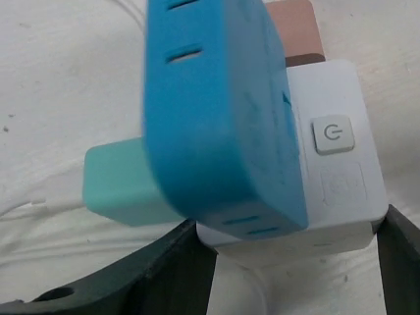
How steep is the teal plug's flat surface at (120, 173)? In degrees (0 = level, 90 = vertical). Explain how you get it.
Normal (right, down, forward): (-0.25, -0.30, -0.92)
Up: (-0.08, -0.06, -0.99)
Result: 17 degrees
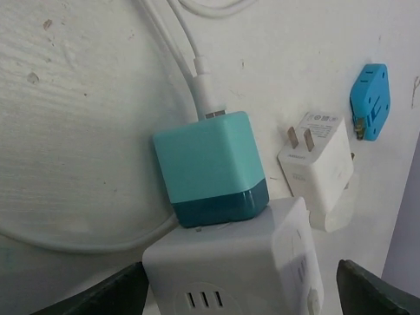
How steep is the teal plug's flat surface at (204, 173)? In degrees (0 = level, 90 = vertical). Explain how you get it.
Normal (right, down, forward): (-0.40, 0.13, -0.91)
Up: (0.70, 0.14, -0.70)
Result: 68 degrees
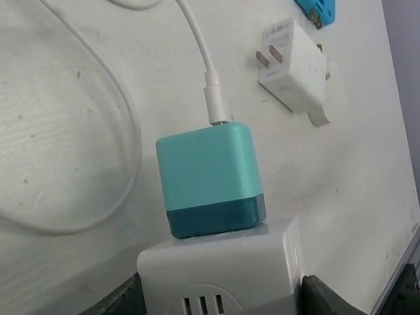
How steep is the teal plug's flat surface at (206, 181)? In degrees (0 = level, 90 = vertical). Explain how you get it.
Normal (right, down, forward): (-0.26, -0.12, -0.96)
Up: (0.71, -0.18, -0.69)
Result: 60 degrees
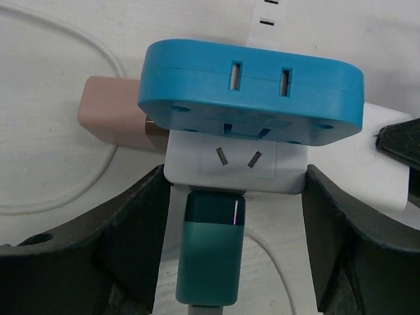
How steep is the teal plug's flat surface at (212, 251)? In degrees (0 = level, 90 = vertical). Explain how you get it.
Normal (right, down, forward): (0.11, -0.09, -0.99)
Up: (0.34, -0.08, -0.94)
Result: 14 degrees
